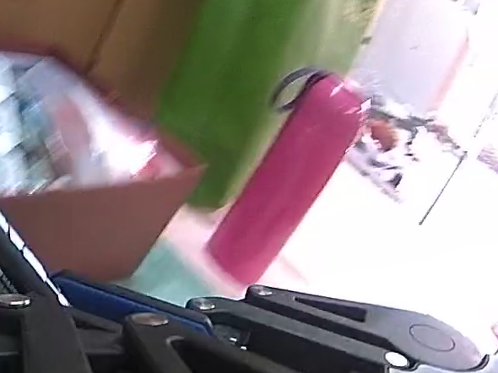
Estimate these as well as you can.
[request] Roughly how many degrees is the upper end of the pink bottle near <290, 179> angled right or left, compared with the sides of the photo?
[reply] right by 33 deg
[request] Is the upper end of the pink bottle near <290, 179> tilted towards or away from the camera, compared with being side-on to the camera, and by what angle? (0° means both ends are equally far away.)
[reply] towards by 18 deg
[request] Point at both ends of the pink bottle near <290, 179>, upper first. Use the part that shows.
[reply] <348, 83> and <225, 272>
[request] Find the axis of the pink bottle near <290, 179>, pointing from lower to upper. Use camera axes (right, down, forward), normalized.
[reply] [0.53, -0.78, -0.34]
